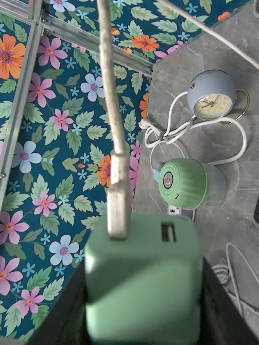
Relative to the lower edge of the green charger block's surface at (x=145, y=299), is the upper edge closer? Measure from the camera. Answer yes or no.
Yes.
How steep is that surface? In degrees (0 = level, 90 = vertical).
64°.
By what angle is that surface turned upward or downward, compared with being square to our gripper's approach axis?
18° up.
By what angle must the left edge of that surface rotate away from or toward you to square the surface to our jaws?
Turn it 1° toward me.
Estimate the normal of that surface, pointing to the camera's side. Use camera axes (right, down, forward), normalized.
(-0.05, 0.27, -0.96)
